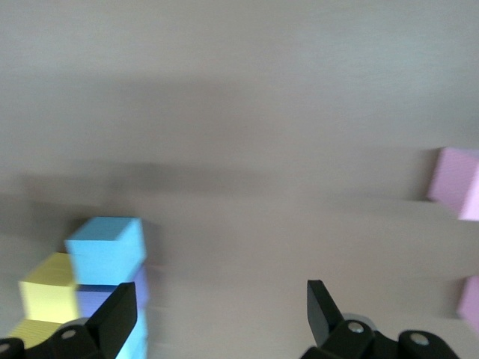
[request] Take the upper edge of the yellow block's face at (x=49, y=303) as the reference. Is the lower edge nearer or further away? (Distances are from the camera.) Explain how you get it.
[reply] Normal (right, down, forward): (-0.08, 0.32, -0.94)
Result: further away
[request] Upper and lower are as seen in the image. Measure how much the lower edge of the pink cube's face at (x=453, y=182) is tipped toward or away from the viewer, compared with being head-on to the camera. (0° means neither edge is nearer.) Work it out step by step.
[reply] Normal (right, down, forward): (-1.00, -0.08, 0.01)
Result: 8 degrees toward the viewer
